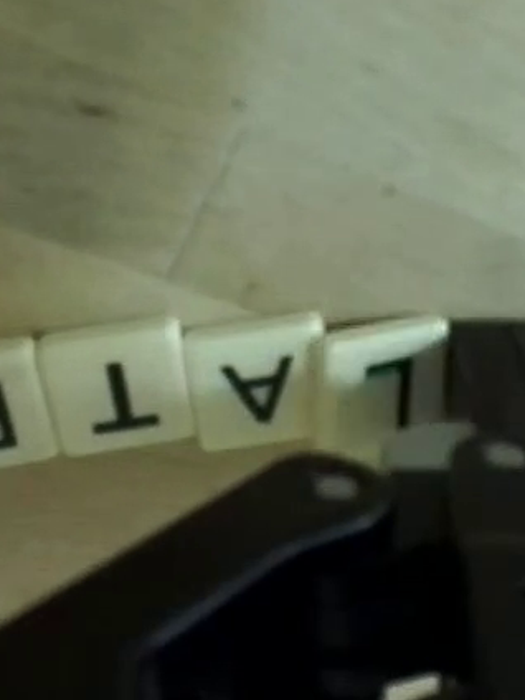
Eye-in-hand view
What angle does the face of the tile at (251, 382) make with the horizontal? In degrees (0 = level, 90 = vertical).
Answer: 4 degrees
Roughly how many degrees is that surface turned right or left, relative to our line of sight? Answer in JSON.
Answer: {"direction": "right", "degrees": 13}
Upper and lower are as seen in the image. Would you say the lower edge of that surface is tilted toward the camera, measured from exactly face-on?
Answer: No
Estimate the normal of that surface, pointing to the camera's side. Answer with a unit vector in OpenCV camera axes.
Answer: [0.19, 0.56, -0.80]
